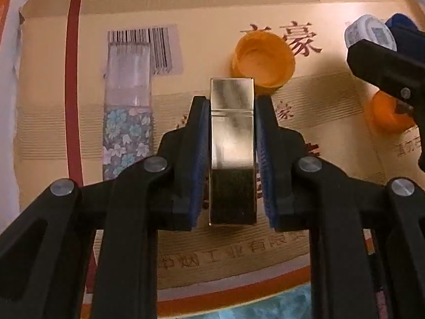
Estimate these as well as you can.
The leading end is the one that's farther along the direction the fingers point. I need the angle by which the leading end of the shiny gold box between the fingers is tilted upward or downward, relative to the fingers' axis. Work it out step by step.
Ends: upper (232, 77); lower (233, 225)
Axis, lower to upper (right, down, forward): x=0.02, y=-0.99, z=0.13
Fingers: x=0.05, y=-0.65, z=0.76
Result: Upward by 42°
